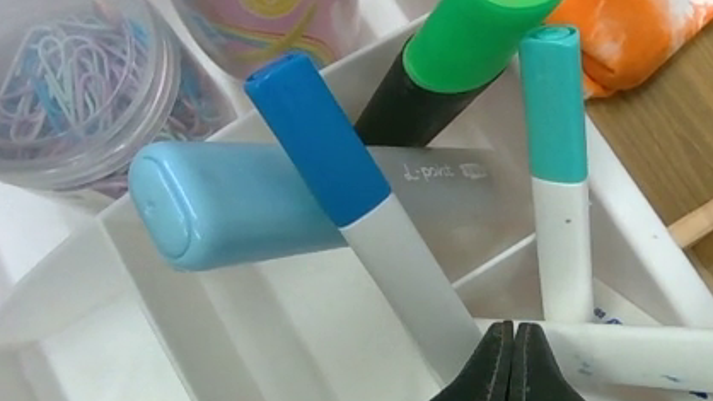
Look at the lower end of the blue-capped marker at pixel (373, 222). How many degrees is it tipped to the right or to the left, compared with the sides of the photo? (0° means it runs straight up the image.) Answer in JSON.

{"direction": "right", "degrees": 33}

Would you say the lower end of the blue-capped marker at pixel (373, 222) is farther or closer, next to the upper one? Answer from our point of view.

farther

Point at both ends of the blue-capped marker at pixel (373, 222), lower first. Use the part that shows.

(468, 369) and (270, 64)

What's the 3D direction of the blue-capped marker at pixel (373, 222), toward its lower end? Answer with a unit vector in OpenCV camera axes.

(0.51, 0.81, 0.30)

